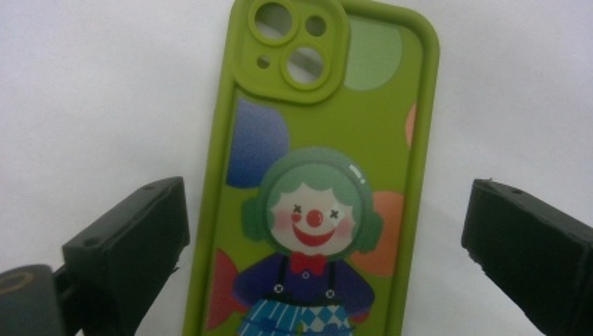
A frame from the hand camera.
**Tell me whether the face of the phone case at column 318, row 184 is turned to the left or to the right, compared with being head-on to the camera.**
right

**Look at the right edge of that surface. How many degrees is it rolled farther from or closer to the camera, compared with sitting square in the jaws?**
5° farther

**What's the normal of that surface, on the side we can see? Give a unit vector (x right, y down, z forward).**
(0.10, 0.00, -0.99)

